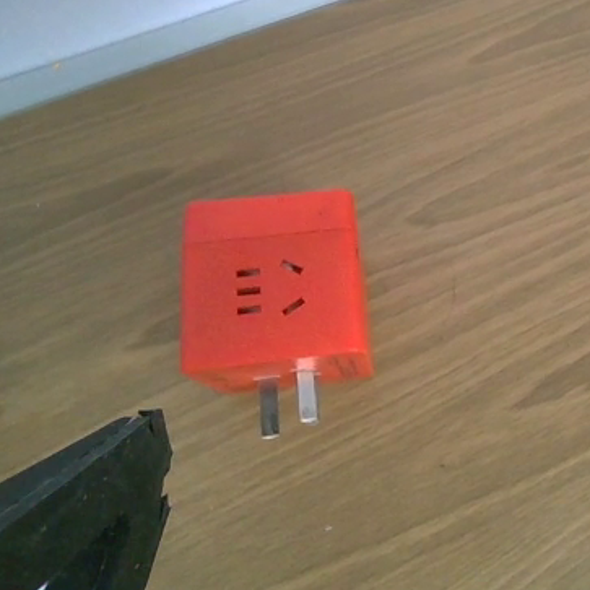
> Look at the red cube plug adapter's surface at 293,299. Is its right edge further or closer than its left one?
closer
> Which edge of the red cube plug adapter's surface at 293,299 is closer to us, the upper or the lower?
lower
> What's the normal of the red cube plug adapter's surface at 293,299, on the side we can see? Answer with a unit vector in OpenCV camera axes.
(-0.17, -0.25, -0.95)
